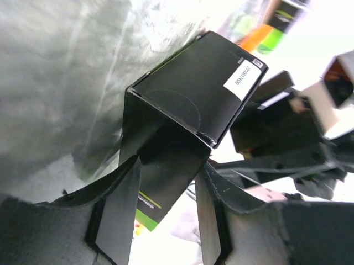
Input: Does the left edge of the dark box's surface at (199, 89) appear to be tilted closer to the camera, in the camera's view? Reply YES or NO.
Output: YES
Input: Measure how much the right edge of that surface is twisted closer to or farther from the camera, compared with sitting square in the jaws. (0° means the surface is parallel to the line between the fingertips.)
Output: 17 degrees farther
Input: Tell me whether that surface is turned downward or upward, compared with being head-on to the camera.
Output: up
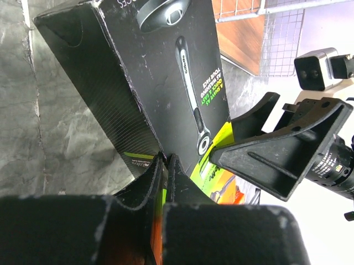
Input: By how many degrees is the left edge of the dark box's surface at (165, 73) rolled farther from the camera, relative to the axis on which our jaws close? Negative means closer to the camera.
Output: -52
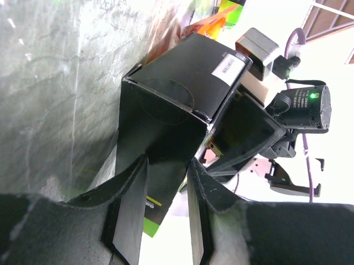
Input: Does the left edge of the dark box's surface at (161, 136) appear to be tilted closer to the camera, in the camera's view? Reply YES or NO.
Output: NO
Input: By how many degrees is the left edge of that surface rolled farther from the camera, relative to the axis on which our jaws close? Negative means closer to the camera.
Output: 22
